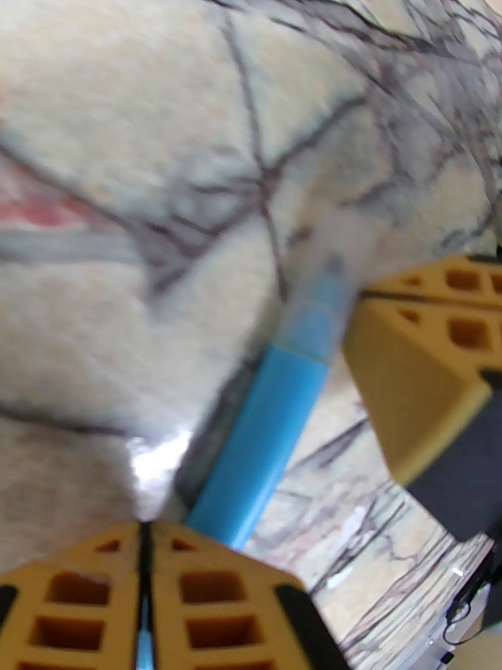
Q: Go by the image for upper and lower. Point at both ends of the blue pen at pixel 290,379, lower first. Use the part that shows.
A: 211,537 and 351,214
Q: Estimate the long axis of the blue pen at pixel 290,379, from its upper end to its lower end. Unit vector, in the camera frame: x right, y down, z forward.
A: x=-0.40, y=0.89, z=-0.22
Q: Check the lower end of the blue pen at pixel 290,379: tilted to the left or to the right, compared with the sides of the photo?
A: Left.
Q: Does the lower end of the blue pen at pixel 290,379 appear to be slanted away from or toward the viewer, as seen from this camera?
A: Toward.
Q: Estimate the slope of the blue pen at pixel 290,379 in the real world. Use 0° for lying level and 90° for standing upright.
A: 6 deg.
